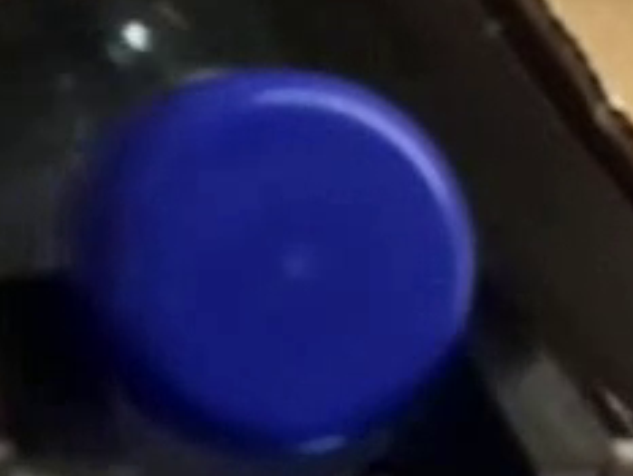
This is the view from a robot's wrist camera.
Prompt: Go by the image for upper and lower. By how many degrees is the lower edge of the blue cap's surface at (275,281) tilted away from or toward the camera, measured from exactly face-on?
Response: 2 deg away

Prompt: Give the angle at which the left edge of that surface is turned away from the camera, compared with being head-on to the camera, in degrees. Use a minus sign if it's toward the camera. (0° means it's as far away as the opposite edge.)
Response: -12

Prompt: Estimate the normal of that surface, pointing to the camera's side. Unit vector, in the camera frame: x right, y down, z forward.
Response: x=0.23, y=0.01, z=-0.97

